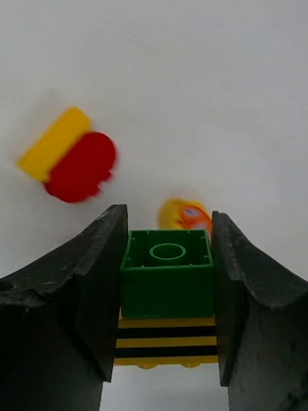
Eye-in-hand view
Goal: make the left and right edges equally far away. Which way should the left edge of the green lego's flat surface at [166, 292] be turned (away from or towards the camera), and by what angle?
turn it 2° towards the camera
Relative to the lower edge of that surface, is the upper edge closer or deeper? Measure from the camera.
closer
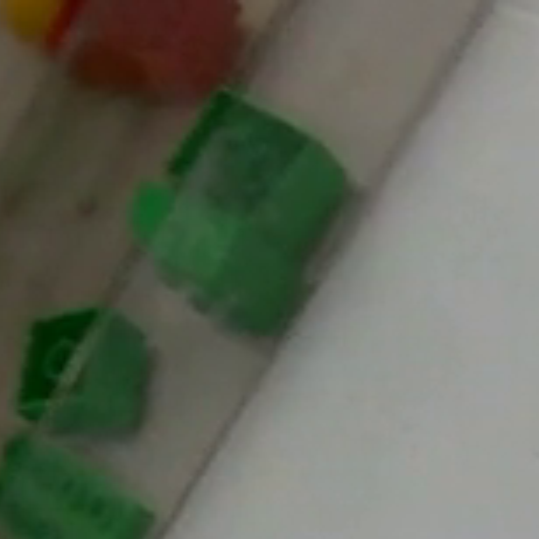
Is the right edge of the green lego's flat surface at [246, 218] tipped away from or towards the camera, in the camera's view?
away from the camera
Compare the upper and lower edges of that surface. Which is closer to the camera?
the upper edge
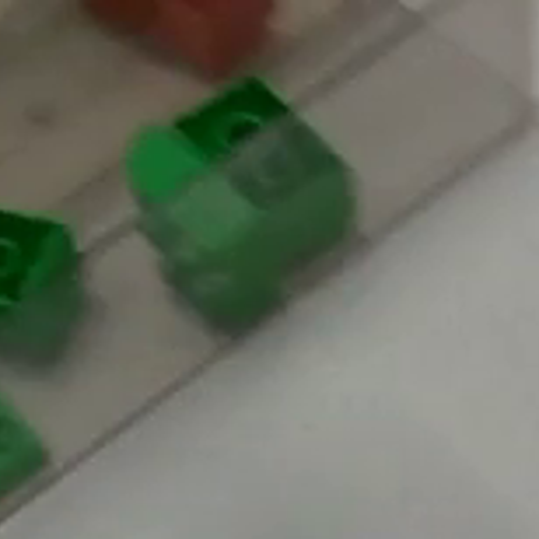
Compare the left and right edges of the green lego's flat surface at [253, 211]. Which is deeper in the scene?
the right edge
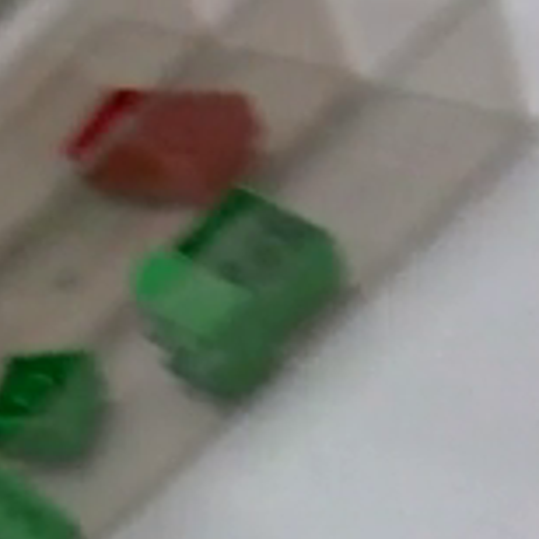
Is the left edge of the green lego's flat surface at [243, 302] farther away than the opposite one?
no
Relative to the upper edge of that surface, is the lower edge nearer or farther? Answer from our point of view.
farther
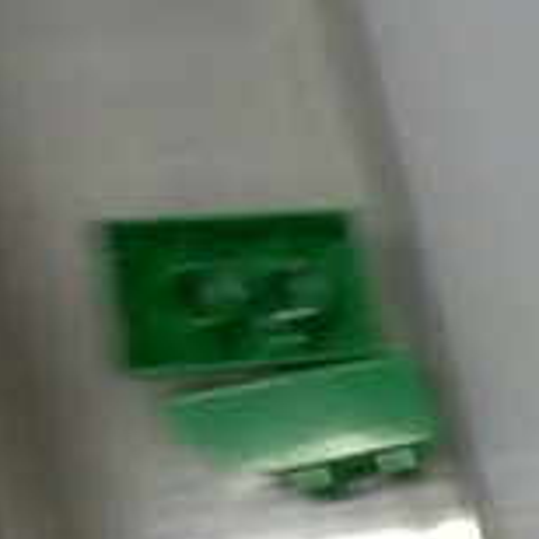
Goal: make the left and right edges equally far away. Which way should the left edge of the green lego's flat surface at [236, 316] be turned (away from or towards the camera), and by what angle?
turn it 5° towards the camera
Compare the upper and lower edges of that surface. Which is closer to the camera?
the lower edge
